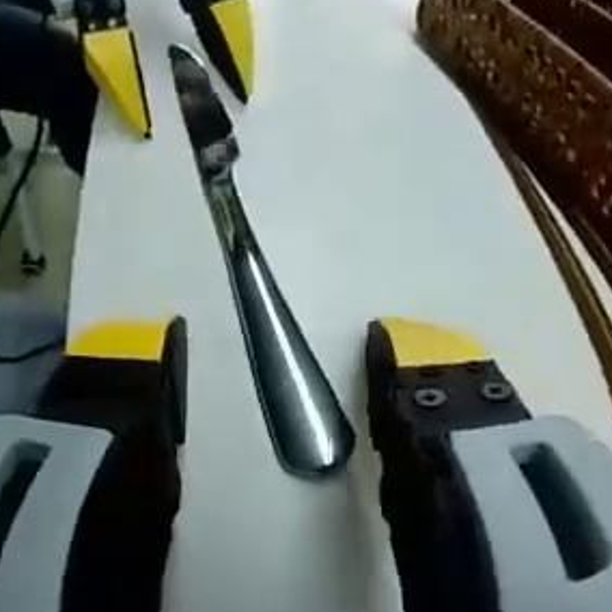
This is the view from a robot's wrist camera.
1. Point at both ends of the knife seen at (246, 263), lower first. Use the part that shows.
(320, 477) and (182, 42)
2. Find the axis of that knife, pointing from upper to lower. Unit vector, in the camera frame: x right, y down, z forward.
(0.32, 0.82, -0.47)
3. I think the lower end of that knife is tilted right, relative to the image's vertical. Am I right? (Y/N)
Y
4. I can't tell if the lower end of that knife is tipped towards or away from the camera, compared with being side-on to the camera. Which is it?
Towards the camera.
